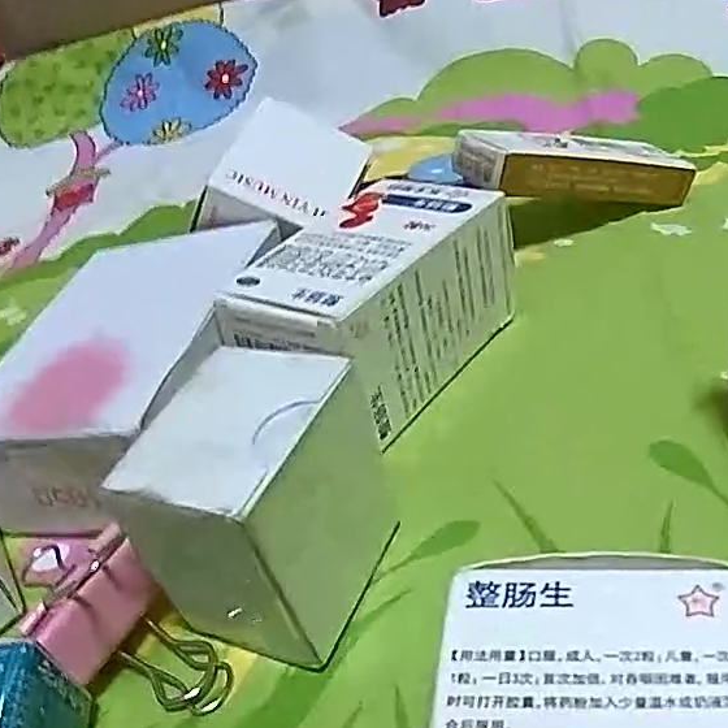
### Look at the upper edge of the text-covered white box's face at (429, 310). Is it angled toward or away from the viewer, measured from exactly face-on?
Toward the viewer.

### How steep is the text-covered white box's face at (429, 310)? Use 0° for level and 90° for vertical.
90°.

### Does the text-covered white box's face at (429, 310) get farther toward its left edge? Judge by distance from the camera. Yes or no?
No.

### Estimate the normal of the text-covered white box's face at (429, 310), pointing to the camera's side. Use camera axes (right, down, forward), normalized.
x=0.76, y=0.20, z=-0.61

